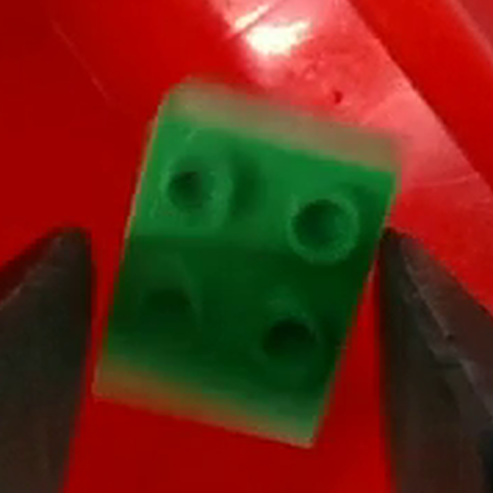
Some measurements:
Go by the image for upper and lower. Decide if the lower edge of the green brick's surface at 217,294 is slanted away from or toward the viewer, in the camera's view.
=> away
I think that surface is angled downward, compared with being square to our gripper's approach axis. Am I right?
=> no
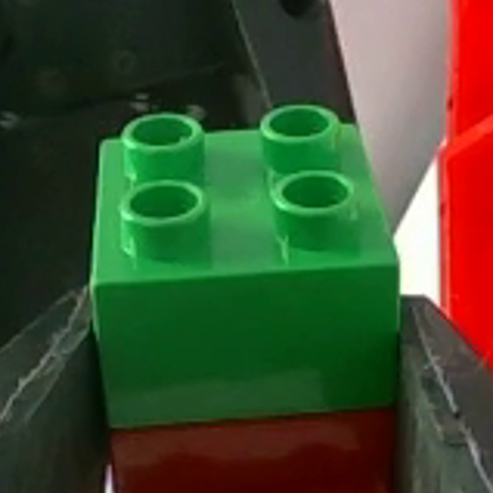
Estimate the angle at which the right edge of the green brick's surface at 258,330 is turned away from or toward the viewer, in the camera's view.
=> away by 4 degrees
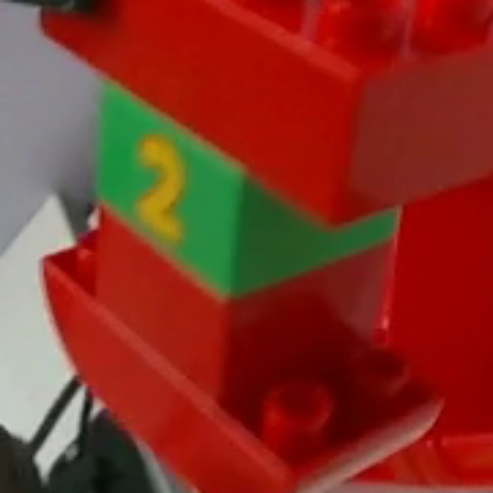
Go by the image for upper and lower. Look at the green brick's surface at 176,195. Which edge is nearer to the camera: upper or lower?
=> upper
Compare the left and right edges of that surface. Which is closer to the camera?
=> right
